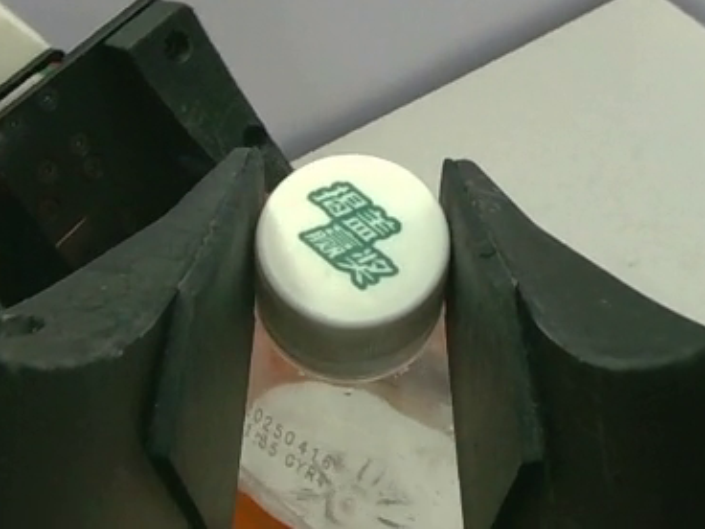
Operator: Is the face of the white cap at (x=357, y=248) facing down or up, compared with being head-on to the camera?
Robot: up
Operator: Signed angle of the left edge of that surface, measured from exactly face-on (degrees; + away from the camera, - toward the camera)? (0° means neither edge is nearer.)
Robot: 1
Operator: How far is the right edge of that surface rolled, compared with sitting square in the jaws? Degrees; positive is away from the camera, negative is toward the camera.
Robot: -1
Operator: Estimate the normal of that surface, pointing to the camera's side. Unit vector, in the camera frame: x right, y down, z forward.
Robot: (-0.03, -0.46, -0.89)
